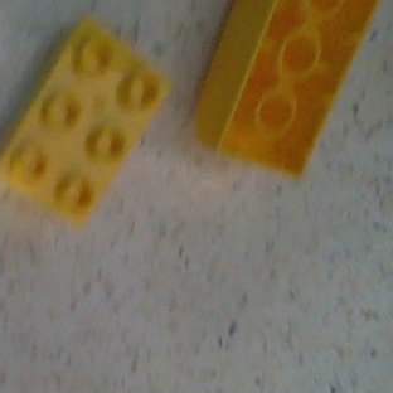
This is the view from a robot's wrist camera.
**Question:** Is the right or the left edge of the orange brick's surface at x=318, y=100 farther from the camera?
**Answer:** right

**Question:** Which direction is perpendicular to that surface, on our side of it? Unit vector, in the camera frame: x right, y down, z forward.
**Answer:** [0.51, 0.13, -0.85]

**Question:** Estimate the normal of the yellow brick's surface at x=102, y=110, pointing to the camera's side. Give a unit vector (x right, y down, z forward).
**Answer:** [0.54, 0.14, -0.83]

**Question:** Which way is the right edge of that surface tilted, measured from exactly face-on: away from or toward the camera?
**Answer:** away

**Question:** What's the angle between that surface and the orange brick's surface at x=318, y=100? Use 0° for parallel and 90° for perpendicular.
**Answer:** 2°

